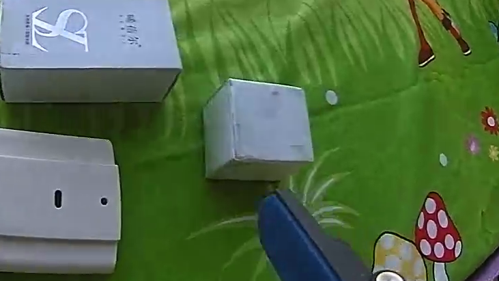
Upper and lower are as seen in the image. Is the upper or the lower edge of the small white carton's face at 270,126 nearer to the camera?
lower
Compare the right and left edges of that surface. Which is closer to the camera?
left
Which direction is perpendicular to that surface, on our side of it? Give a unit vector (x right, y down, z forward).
[0.46, -0.30, -0.83]
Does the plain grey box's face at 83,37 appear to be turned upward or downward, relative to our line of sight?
up
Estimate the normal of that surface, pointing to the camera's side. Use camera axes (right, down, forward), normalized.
[0.45, -0.32, -0.83]
